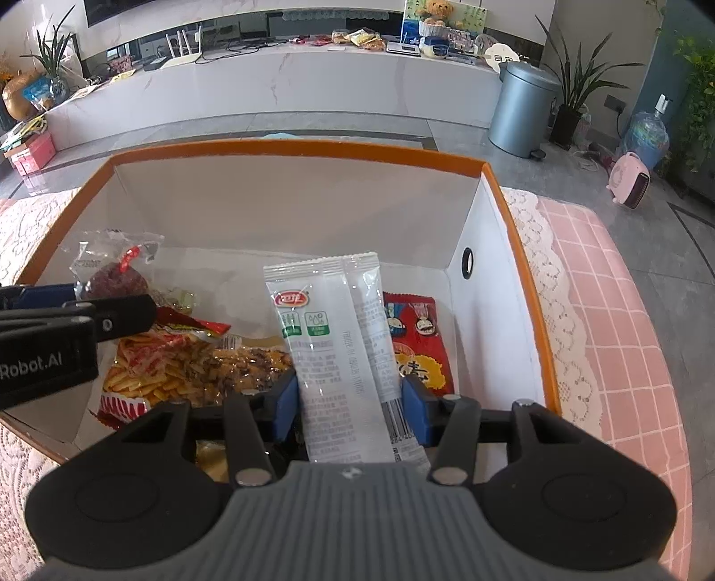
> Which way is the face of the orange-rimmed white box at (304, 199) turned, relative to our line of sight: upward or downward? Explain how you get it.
Normal (right, down, forward): [-0.07, 0.79, -0.61]
Result: downward
